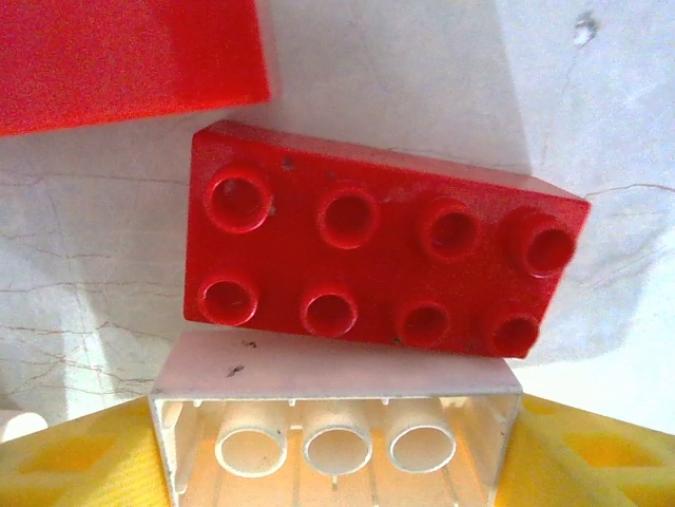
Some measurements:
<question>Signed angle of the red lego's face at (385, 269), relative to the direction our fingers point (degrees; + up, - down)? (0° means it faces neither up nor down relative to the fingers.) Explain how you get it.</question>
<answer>Normal (right, down, forward): [0.09, 0.39, -0.92]
Fingers: [-0.02, -0.44, 0.90]
Result: 3</answer>
